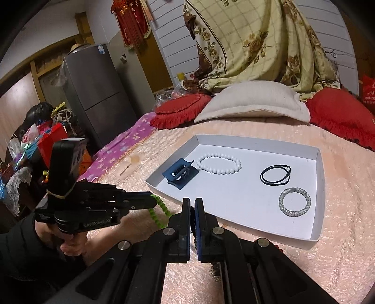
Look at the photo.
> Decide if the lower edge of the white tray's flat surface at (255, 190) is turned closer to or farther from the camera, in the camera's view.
closer
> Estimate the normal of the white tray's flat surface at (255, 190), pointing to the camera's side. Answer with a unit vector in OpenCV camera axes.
x=-0.32, y=-0.81, z=-0.49
